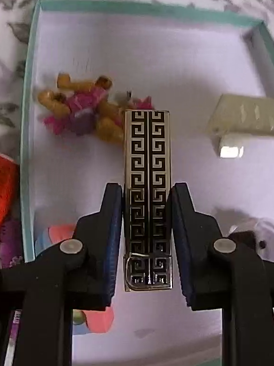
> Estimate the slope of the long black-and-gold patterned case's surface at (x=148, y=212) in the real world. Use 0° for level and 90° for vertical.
13°.
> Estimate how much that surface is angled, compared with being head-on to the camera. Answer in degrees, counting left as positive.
-4
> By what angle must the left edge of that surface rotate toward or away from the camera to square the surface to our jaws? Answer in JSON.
{"turn": "away", "degrees": 2}
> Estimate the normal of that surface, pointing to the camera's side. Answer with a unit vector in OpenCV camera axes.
x=0.04, y=-0.09, z=-1.00
